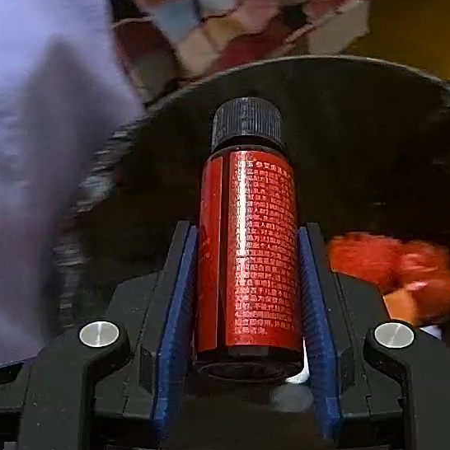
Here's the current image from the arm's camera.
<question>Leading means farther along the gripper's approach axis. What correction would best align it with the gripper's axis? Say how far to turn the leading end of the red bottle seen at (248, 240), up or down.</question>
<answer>turn it down by 35°</answer>
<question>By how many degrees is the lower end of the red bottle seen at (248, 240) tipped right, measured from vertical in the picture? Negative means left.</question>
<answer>-1</answer>
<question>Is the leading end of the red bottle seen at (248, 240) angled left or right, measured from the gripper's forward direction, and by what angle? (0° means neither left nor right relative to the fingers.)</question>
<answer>right by 1°</answer>
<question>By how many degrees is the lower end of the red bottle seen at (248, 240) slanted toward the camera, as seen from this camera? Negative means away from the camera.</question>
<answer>29</answer>
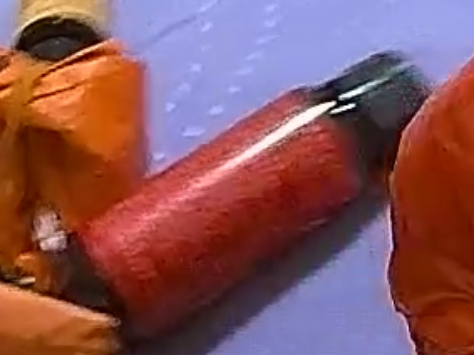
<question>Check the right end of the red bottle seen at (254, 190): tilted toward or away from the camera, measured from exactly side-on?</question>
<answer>away from the camera</answer>
